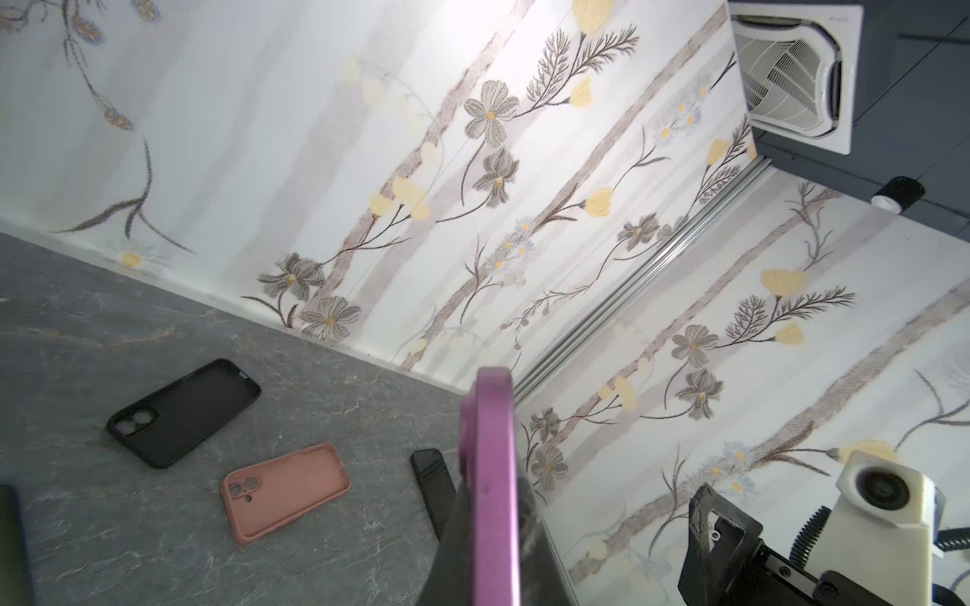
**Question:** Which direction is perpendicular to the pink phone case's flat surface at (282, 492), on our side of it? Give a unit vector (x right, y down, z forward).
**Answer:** x=0.68, y=-0.68, z=-0.26

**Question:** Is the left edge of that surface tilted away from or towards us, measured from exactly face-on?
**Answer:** towards

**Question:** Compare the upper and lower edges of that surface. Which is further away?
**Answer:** upper

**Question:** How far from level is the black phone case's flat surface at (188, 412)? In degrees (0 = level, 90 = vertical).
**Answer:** 0°

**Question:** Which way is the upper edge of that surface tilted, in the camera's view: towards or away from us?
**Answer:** away

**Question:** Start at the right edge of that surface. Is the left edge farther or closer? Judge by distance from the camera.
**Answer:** closer

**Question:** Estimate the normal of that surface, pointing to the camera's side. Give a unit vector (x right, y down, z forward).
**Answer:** x=0.68, y=-0.68, z=-0.27

